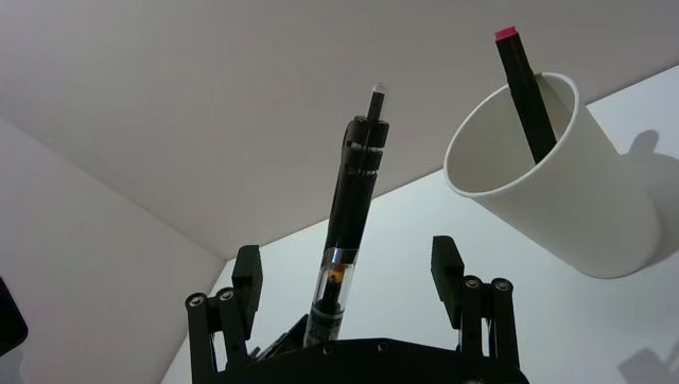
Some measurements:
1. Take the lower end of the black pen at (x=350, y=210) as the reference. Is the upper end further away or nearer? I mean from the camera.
Nearer.
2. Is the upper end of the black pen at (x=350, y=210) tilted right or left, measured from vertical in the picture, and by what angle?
13 degrees right.
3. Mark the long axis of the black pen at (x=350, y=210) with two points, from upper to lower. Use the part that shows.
(x=379, y=84) and (x=318, y=350)
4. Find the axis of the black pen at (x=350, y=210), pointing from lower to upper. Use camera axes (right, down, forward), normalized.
[0.21, -0.94, -0.25]
